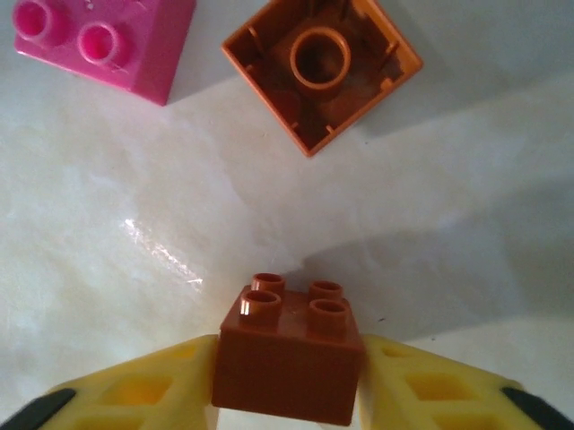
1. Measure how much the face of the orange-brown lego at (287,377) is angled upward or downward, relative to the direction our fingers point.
Up by 21°.
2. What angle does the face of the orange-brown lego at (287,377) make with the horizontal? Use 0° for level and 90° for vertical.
2°.
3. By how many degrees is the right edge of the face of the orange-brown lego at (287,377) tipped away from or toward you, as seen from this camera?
Toward by 5°.
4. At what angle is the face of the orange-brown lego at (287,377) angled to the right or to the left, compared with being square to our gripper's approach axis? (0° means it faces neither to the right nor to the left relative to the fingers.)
Left by 5°.
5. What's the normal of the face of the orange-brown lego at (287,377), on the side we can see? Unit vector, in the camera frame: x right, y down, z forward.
x=-0.07, y=0.07, z=-0.99
